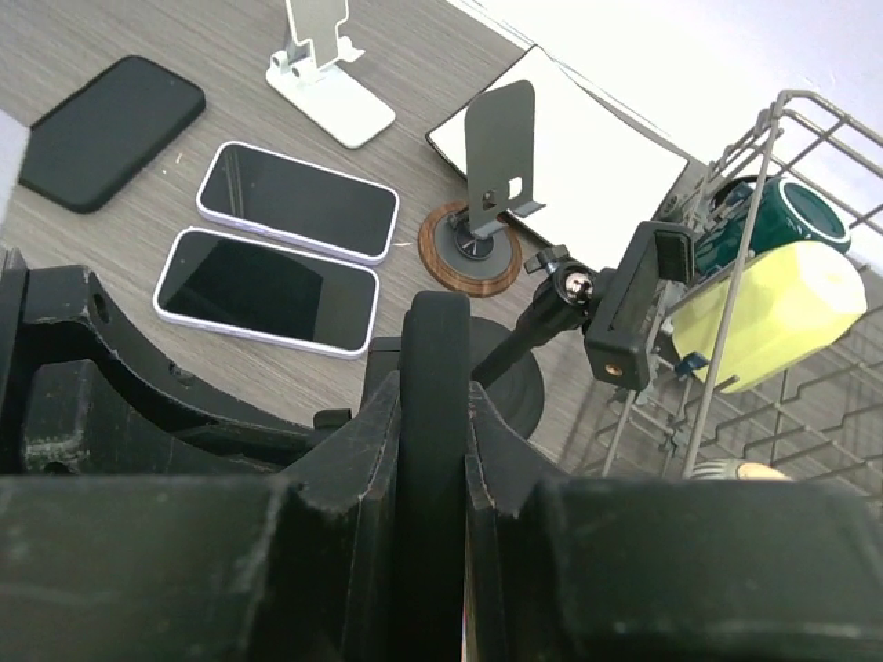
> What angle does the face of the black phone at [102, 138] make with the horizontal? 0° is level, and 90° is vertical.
2°.
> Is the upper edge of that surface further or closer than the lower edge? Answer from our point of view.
Further.
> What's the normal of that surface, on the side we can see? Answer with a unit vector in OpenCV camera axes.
[0.27, -0.41, -0.87]
